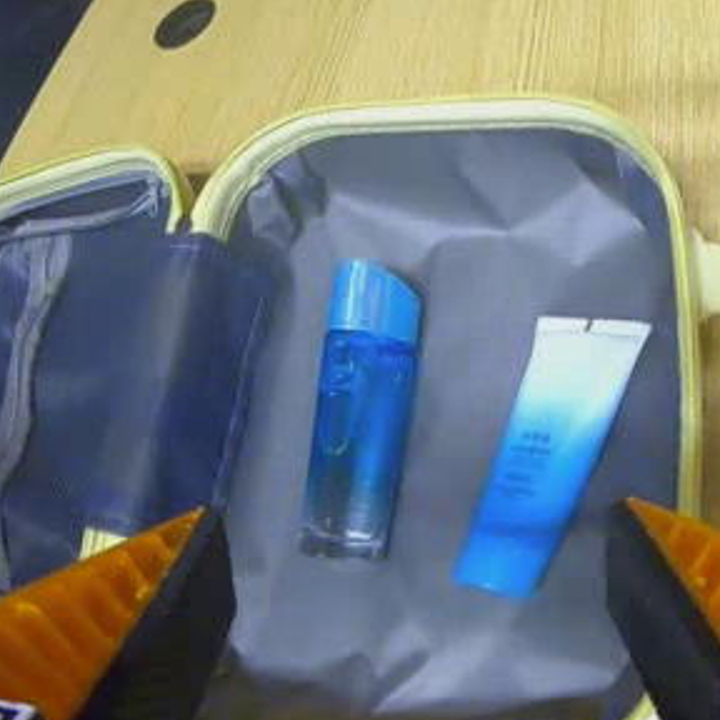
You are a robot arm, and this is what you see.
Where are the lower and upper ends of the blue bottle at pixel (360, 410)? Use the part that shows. (341, 557) and (380, 262)
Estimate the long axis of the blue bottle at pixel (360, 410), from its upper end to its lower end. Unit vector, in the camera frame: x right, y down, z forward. (-0.12, 0.98, -0.15)
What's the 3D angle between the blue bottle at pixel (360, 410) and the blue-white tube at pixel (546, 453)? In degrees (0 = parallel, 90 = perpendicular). 14 degrees
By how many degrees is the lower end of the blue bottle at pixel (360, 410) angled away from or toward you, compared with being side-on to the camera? 5 degrees toward
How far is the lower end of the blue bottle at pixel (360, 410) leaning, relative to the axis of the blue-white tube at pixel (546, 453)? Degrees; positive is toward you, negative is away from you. -2
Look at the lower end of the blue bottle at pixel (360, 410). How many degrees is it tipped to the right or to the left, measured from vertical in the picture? 7 degrees left
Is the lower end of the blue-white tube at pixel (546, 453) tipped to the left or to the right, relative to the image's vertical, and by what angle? 20 degrees left
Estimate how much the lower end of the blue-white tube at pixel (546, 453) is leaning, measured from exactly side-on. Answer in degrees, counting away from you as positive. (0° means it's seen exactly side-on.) -8
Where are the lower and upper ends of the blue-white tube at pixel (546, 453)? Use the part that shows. (493, 593) and (593, 310)
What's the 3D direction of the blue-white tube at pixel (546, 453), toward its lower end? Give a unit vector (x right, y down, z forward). (-0.35, 0.92, -0.18)
